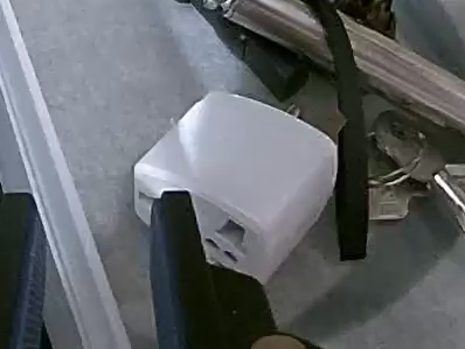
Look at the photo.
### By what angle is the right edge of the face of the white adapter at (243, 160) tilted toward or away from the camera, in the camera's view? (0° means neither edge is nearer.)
away by 16°

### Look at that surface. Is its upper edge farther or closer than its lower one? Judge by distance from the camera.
farther

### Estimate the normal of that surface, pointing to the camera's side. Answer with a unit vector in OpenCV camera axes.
(0.23, -0.48, -0.85)

